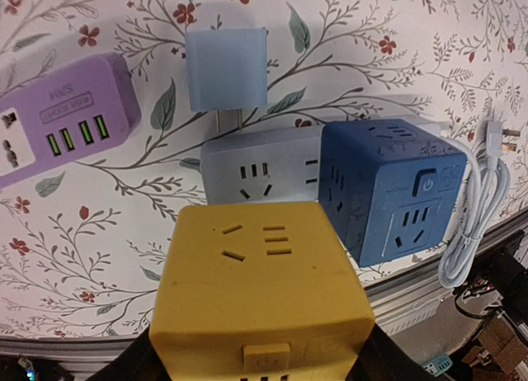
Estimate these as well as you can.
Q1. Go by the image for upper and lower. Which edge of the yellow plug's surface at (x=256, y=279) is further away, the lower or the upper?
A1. upper

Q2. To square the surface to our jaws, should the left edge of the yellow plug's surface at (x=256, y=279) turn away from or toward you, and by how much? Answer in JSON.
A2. {"turn": "none", "degrees": 0}

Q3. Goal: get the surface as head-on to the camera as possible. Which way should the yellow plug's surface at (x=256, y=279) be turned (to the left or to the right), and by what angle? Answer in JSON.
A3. {"turn": "right", "degrees": 1}

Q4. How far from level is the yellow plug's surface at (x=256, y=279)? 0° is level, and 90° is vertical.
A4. 89°

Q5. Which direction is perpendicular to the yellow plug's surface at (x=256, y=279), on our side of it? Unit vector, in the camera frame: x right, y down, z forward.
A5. x=0.00, y=-0.86, z=-0.50

